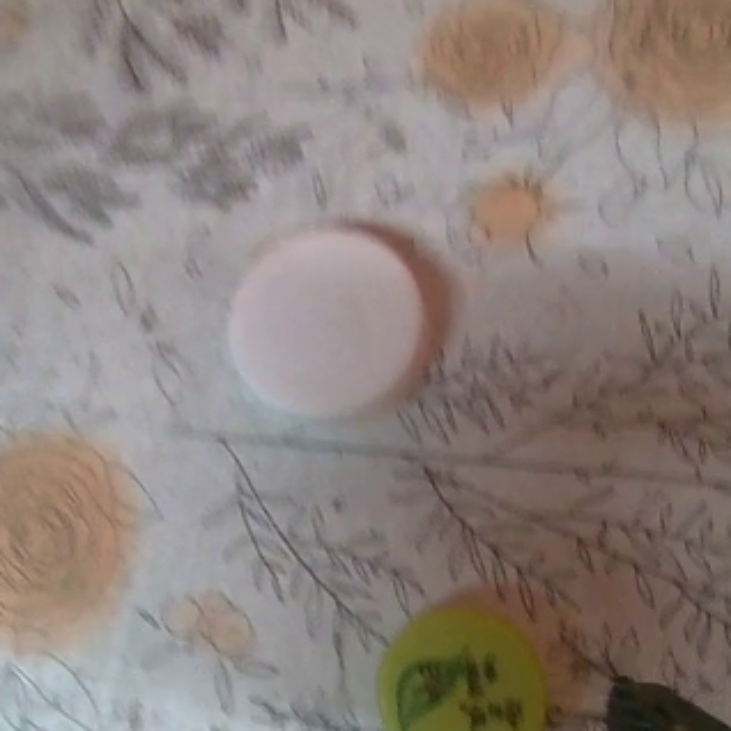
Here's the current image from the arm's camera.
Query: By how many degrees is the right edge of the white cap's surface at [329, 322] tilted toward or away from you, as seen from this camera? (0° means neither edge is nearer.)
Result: 10° toward
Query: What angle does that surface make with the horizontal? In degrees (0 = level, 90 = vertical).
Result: 0°
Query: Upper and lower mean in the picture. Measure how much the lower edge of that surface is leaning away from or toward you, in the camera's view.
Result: 20° toward
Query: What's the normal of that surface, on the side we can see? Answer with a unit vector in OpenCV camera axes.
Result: x=-0.13, y=-0.29, z=-0.95
